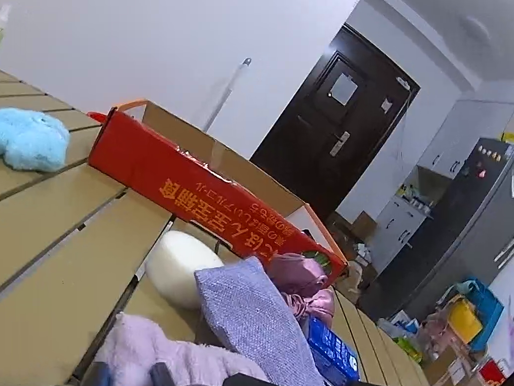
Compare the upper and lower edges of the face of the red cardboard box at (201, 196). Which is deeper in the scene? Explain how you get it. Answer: Normal (right, down, forward): x=0.09, y=0.30, z=-0.95
Result: Lower.
